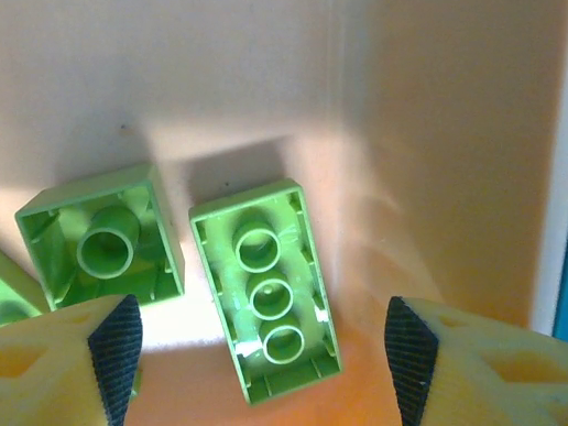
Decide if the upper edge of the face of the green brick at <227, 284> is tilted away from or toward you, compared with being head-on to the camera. toward
